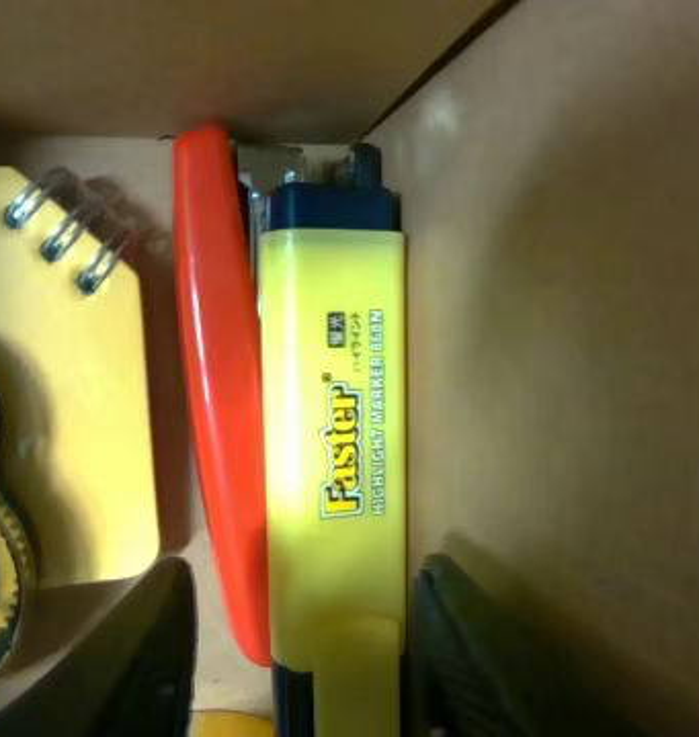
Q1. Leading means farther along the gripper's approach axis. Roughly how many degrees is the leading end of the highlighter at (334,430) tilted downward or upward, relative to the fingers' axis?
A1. upward by 68 degrees

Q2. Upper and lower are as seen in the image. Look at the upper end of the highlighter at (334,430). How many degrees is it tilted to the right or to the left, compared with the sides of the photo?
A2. to the left by 1 degree

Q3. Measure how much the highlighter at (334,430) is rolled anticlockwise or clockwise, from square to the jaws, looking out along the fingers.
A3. anticlockwise by 2 degrees

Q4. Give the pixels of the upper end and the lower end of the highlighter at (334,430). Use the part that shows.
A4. (327,147) and (341,736)

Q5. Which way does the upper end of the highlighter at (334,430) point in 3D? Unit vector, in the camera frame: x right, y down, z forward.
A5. [-0.02, -1.00, -0.05]

